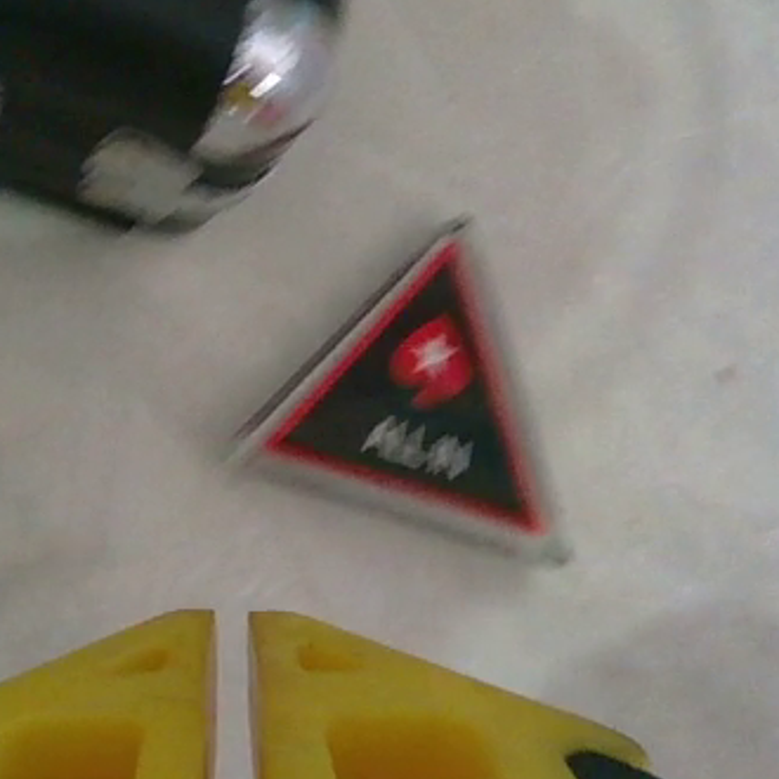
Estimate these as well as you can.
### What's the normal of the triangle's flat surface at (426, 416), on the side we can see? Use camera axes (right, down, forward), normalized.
[0.47, -0.16, -0.87]

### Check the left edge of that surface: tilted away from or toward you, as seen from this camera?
Toward me.

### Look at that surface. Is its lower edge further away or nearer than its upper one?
Nearer.

